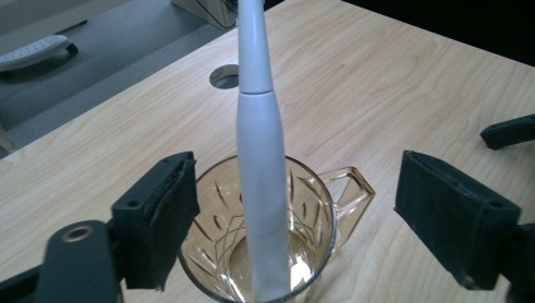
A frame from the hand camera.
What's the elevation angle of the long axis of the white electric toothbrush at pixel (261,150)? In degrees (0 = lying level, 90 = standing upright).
59°

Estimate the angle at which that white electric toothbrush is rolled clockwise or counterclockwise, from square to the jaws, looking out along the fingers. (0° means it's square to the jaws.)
4° counterclockwise

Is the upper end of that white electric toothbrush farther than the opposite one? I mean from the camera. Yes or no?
no

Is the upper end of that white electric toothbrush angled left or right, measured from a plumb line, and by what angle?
6° right

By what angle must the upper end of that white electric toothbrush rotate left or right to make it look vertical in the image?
turn it 5° right

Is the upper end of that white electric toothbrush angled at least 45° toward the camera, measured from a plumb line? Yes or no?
no

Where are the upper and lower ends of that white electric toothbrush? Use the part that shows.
(248,0) and (273,300)

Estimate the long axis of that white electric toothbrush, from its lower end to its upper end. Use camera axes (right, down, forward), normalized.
[-0.07, -0.92, -0.38]

